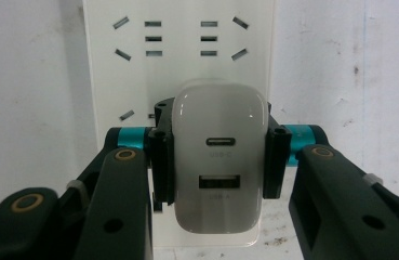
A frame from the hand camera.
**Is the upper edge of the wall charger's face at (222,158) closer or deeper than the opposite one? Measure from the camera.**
Closer.

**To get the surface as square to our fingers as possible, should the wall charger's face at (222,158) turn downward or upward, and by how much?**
Turn it downward by 7 degrees.

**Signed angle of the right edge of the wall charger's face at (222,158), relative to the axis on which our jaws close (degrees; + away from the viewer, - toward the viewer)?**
0

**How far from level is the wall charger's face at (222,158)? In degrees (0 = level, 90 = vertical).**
3 degrees.

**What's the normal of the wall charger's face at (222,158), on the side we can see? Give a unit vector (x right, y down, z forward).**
[0.03, 0.19, -0.98]

